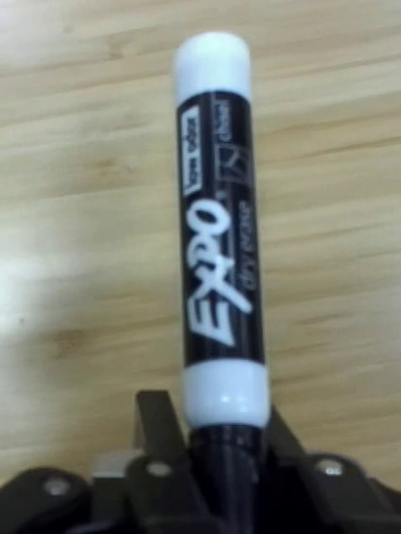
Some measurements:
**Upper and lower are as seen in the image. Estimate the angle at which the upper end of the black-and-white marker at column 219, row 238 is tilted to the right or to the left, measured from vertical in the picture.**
left by 2°

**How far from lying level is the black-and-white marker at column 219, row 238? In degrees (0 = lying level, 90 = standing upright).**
15°

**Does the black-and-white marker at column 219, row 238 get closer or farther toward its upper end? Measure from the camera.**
farther

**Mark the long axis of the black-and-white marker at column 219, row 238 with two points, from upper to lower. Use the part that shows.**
column 211, row 32 and column 228, row 428

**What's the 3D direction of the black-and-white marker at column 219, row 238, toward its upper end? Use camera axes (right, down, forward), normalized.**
x=-0.04, y=-0.94, z=0.34

